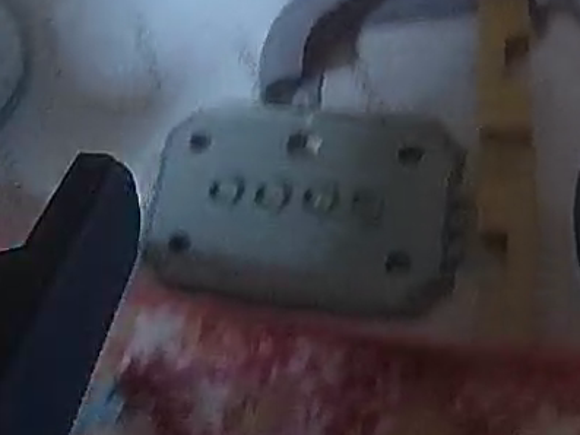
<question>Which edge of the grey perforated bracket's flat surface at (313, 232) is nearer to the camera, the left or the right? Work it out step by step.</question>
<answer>Normal (right, down, forward): [-0.23, -0.32, -0.92]
Result: The right edge</answer>
